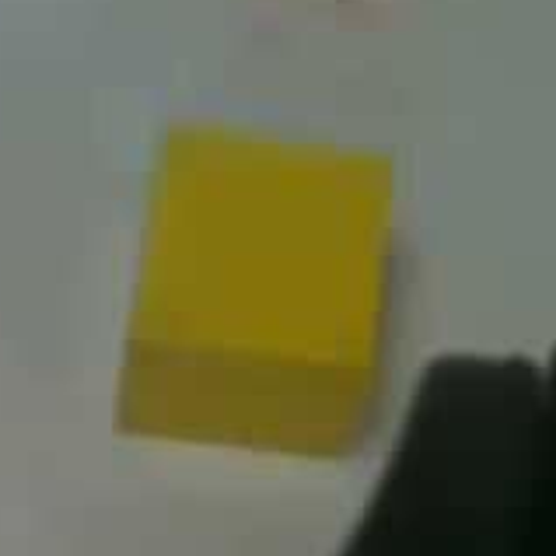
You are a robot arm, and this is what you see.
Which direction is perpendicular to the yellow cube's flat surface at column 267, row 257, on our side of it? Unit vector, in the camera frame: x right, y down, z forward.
x=0.17, y=-0.36, z=-0.92
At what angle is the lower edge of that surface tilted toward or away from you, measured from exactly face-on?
Toward me by 22°
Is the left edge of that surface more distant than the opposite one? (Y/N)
N
